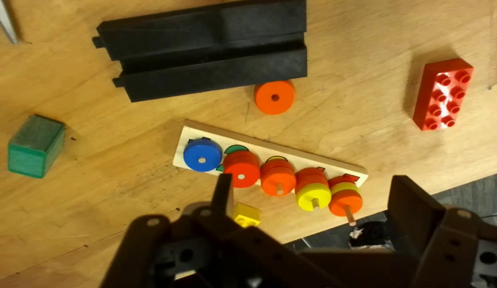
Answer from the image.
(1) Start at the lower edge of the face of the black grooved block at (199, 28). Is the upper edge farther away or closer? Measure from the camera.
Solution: Closer.
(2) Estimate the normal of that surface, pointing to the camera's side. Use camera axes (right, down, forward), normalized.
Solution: (0.06, 0.65, -0.76)
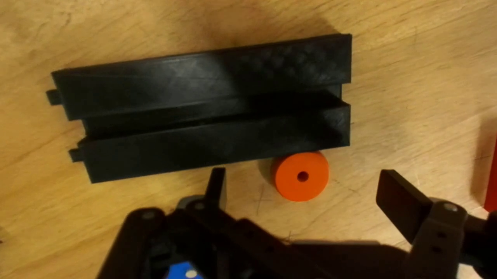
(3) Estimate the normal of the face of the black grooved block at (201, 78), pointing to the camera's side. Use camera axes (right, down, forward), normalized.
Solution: (0.09, 0.33, -0.94)
